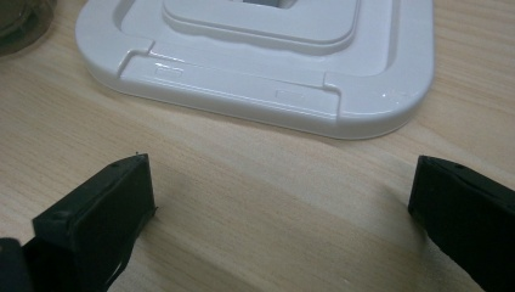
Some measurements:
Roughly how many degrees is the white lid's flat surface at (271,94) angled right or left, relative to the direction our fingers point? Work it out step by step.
Normal (right, down, forward): (-0.02, -0.44, -0.90)
Fingers: (-0.01, -0.31, 0.95)
Result: left by 2 degrees
